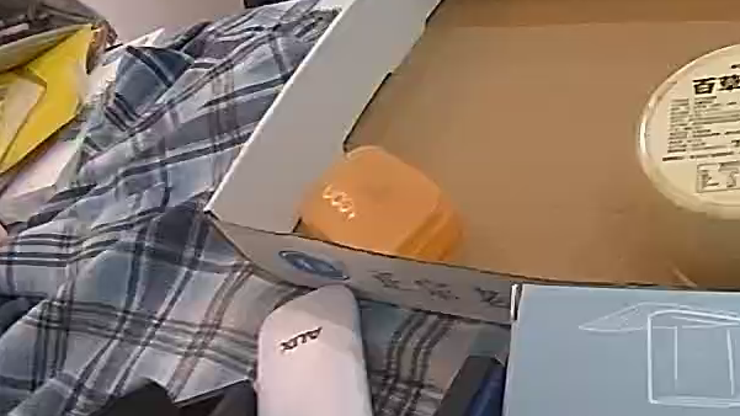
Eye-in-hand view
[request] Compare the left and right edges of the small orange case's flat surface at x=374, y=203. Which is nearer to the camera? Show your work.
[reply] Normal (right, down, forward): x=-0.45, y=-0.65, z=-0.61
Result: Right.
